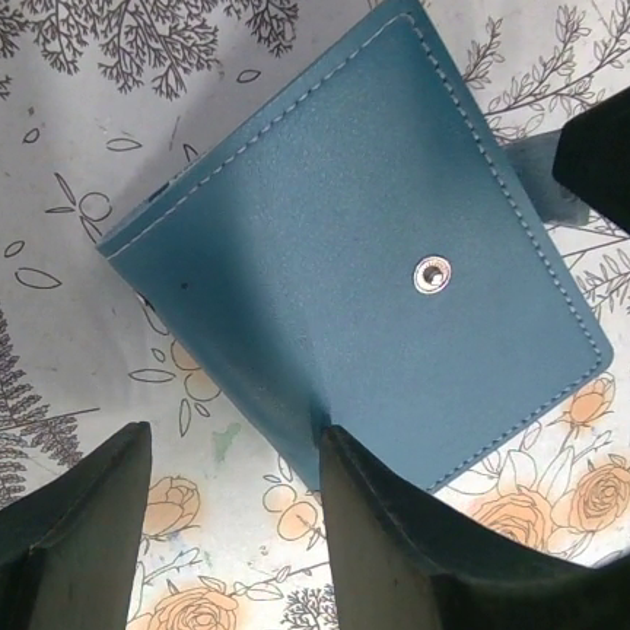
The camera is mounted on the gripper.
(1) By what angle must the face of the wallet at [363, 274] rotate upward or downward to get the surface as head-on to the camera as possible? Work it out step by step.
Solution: Normal (right, down, forward): x=0.21, y=0.39, z=-0.90
Result: turn it up by 20°
